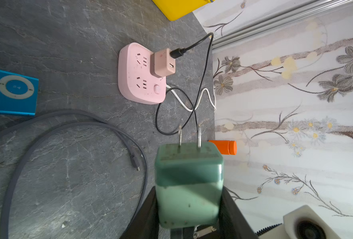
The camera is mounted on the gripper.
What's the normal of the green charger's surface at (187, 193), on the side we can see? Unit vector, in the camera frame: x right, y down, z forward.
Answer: [-0.01, 0.21, -0.98]
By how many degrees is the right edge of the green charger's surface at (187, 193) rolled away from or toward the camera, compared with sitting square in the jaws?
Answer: Away by 4 deg
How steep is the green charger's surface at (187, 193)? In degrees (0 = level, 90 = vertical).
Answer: 57 deg
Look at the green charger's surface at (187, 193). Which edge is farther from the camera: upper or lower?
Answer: Lower
